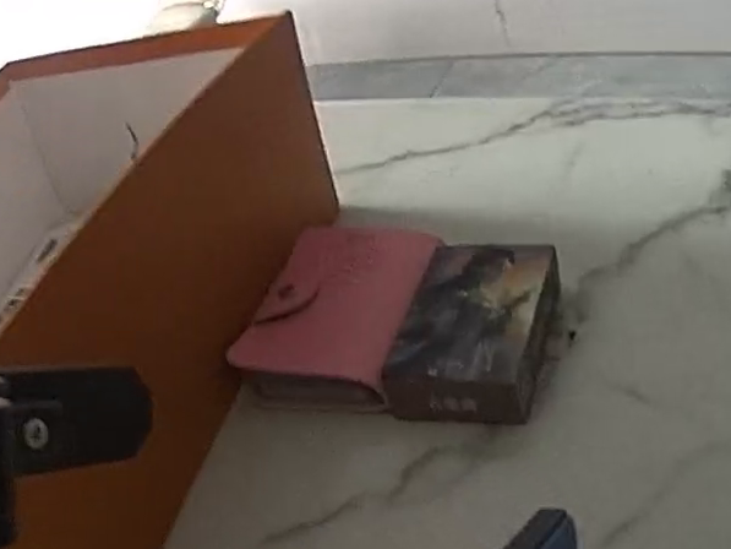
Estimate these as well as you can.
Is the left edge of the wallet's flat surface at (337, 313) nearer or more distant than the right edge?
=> More distant.
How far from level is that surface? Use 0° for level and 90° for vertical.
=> 3 degrees.
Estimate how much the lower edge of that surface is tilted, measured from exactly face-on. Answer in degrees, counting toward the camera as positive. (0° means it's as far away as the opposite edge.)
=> 52
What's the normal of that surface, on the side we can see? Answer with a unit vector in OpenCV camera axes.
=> [-0.19, -0.80, -0.57]
